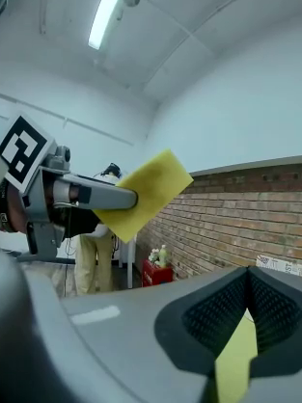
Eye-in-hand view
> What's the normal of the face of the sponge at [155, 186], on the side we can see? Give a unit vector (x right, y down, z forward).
x=0.02, y=-0.10, z=-0.99
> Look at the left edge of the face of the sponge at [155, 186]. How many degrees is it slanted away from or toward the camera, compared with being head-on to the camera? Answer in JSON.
{"direction": "toward", "degrees": 3}
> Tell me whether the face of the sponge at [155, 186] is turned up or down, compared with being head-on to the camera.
up
